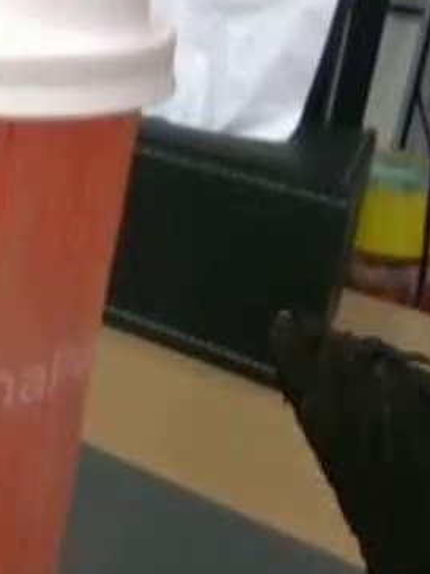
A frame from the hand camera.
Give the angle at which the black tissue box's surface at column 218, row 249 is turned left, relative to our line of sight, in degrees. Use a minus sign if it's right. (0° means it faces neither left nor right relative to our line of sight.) 12
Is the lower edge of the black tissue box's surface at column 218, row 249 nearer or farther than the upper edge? Farther
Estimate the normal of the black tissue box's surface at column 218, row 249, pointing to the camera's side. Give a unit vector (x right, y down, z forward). [-0.20, 0.28, -0.94]
